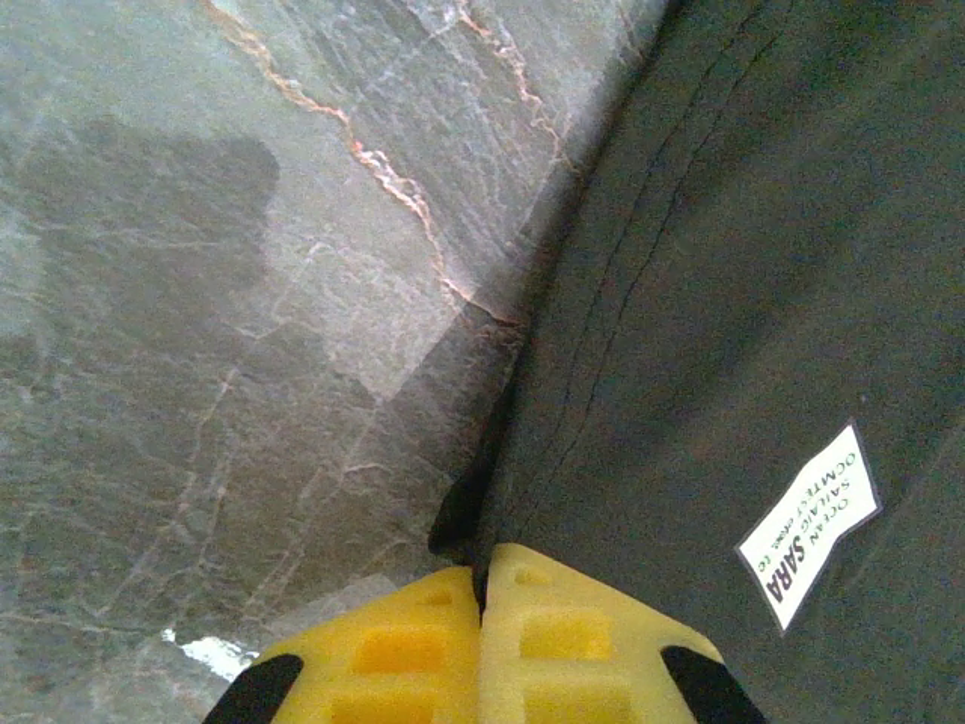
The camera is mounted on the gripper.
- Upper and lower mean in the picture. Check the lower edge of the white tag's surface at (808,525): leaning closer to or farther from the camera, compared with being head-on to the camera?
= farther
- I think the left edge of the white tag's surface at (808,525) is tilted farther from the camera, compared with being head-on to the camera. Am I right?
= no
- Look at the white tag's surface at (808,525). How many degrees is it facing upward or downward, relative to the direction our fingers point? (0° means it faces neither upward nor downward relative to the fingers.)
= up by 14 deg
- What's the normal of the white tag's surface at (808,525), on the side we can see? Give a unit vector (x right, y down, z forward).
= (0.50, 0.17, -0.85)
